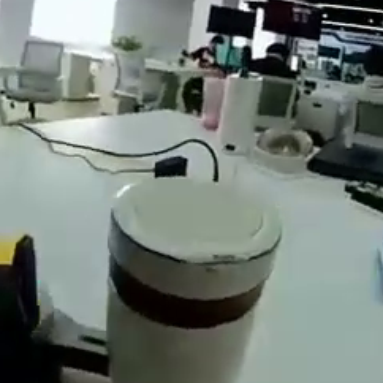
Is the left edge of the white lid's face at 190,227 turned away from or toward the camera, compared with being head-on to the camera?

toward

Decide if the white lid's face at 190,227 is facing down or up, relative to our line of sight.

up

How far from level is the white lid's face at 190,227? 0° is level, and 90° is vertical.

6 deg

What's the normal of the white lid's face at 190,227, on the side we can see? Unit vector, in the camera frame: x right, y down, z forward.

[0.13, -0.85, -0.51]

